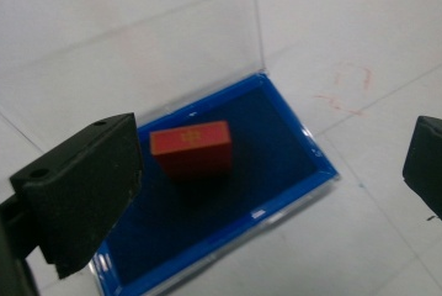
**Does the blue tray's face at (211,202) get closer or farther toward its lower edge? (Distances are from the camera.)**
Closer.

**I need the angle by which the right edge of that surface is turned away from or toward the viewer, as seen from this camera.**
6° toward the viewer.

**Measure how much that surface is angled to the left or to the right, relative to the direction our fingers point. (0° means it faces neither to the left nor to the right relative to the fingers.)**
3° to the right.

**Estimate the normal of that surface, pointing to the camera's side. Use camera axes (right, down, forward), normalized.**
(-0.07, -0.40, -0.91)

